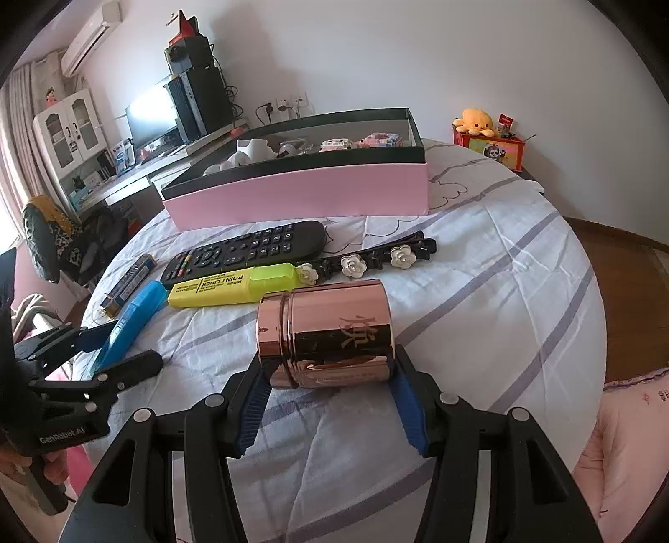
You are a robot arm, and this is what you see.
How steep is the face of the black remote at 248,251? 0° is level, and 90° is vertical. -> 3 deg
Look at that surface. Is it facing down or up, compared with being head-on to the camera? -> up
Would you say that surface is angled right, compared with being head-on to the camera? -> no
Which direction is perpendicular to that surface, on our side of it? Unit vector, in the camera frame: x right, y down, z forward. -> x=-0.18, y=-0.70, z=-0.69
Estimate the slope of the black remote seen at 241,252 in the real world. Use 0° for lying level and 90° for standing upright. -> 0 deg
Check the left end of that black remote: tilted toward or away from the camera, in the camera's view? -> away
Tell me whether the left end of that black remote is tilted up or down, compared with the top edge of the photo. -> down
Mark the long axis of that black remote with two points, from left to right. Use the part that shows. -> 158,272 and 326,236
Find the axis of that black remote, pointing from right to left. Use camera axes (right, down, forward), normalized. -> x=-0.98, y=0.15, z=0.11
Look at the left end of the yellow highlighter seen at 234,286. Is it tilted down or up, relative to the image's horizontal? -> down
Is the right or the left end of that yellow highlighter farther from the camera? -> left
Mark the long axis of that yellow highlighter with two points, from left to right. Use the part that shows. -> 167,299 and 301,275
